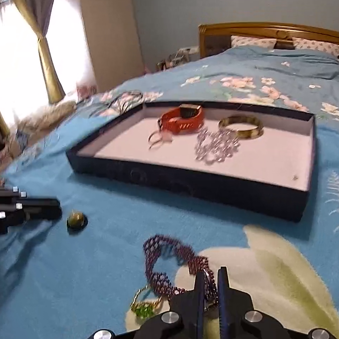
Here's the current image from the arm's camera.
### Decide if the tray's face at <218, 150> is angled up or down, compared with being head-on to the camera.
up

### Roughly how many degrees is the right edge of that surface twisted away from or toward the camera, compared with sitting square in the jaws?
6 deg toward the camera

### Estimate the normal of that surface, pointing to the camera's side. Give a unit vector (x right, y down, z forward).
(-0.22, -0.80, -0.55)

